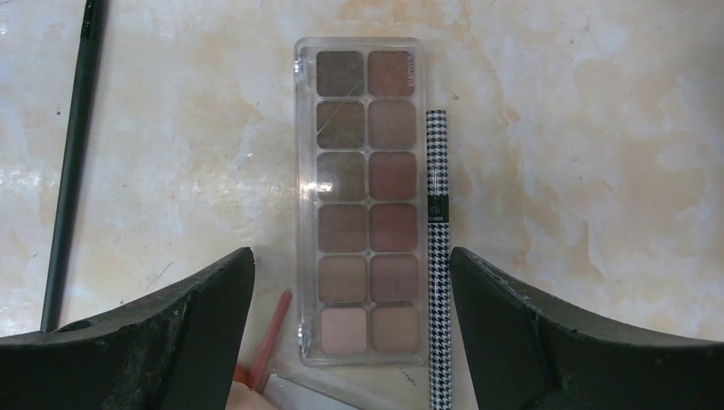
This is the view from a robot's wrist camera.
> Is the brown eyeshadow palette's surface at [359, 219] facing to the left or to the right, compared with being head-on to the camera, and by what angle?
1 degree right
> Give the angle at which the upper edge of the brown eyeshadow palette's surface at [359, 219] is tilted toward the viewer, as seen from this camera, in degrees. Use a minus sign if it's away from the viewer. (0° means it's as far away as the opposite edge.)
3
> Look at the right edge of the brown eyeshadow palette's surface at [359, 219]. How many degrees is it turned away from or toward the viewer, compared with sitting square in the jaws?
1 degree away
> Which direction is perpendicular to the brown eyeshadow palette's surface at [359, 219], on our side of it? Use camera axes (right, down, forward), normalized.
(0.03, 0.02, -1.00)
